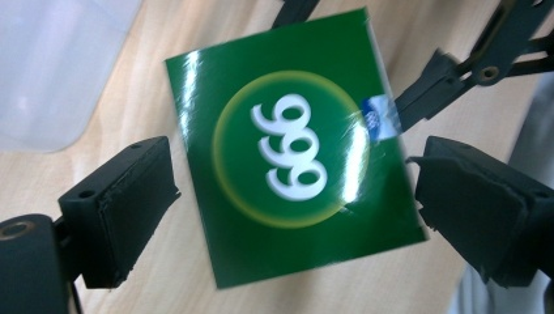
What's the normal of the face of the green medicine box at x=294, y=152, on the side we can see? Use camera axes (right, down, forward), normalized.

x=-0.03, y=-0.01, z=-1.00

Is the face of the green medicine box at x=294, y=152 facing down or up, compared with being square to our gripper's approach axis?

up

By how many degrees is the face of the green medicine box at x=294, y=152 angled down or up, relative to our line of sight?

2 degrees up

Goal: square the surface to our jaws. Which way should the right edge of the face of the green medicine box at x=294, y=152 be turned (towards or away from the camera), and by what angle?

turn it 2 degrees away from the camera

